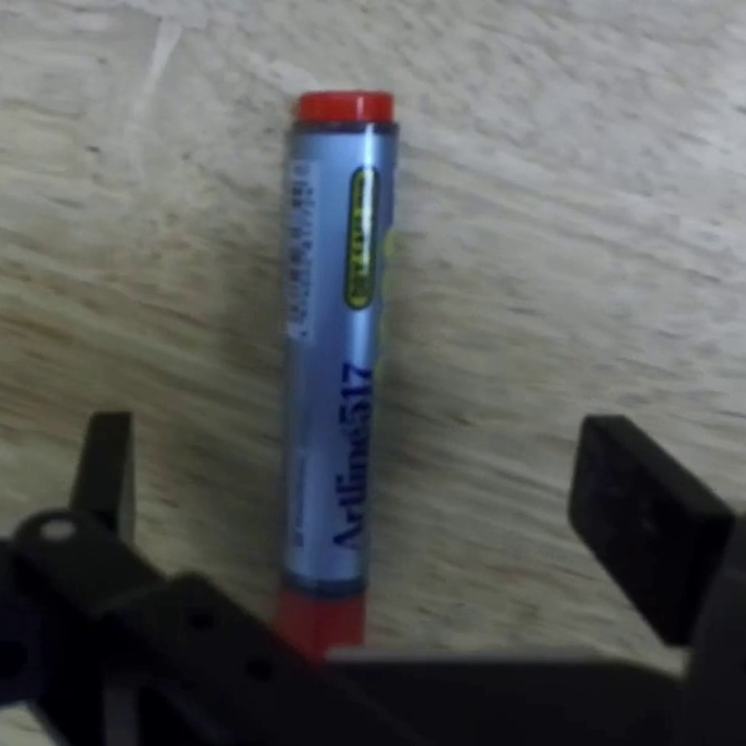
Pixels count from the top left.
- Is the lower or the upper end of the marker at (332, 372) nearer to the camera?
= upper
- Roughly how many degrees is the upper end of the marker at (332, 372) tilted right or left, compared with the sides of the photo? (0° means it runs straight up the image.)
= 2° right
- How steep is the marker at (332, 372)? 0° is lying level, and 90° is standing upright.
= 1°
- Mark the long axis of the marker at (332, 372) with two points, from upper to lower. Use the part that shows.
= (344, 91) and (320, 657)
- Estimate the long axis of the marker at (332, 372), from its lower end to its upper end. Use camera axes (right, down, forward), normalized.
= (0.05, -0.97, -0.25)
